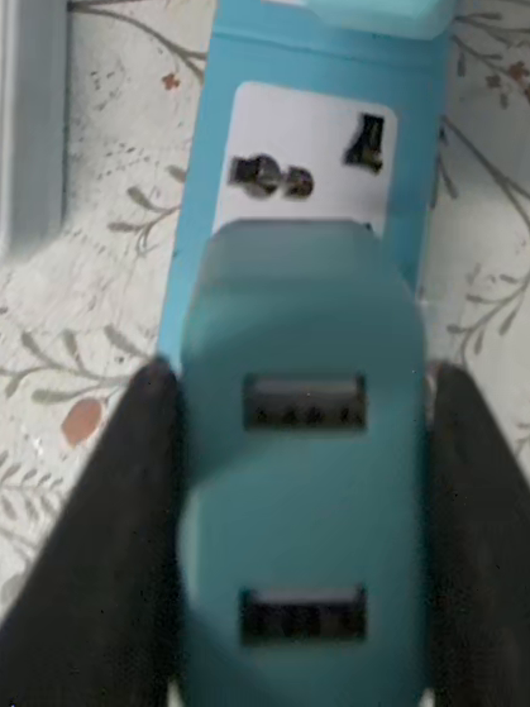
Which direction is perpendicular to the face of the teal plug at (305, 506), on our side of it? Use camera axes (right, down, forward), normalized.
[0.02, 0.23, -0.97]
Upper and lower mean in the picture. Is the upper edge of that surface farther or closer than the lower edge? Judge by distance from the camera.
Closer
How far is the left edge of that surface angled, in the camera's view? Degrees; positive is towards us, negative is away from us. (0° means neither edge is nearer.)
4
